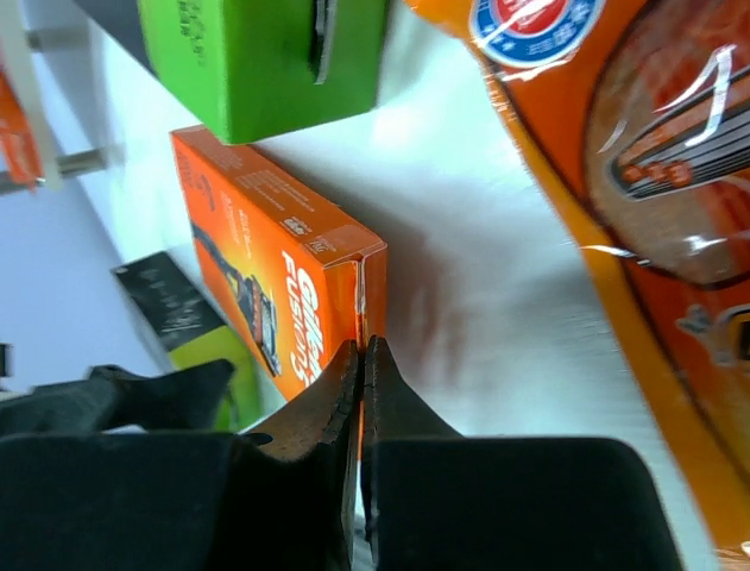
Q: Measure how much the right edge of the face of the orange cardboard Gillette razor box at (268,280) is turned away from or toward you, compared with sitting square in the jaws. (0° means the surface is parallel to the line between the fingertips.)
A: 54° toward me
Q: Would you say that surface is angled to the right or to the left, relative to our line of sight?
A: to the left
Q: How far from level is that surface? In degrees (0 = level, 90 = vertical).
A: 7°
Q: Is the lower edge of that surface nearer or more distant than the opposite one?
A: more distant
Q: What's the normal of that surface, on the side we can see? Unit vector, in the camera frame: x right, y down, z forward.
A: [-0.82, 0.31, -0.48]
